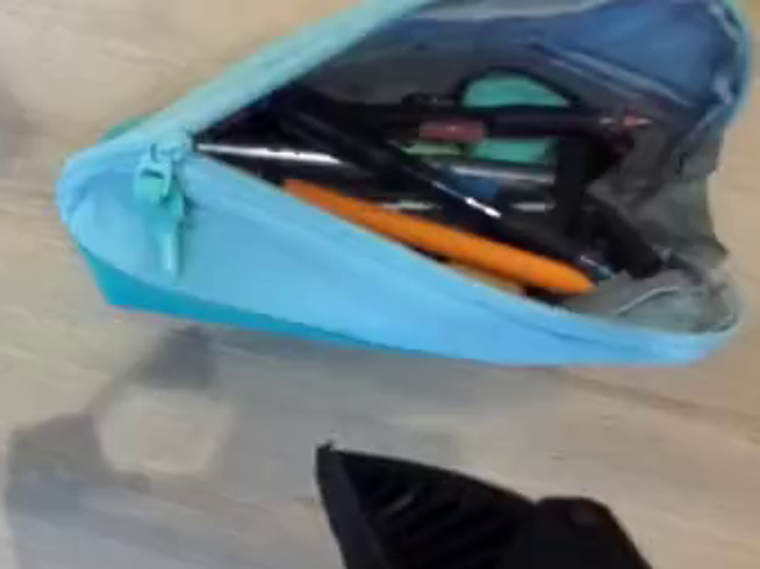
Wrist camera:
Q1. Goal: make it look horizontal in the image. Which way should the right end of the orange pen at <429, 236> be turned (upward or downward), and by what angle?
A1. Turn it upward by 18 degrees

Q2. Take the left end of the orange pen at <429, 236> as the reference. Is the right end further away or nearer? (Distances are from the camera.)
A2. Further away

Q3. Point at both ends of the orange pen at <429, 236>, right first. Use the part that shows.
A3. <591, 290> and <282, 187>

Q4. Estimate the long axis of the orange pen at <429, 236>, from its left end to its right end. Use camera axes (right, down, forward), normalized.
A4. x=0.92, y=0.34, z=0.20

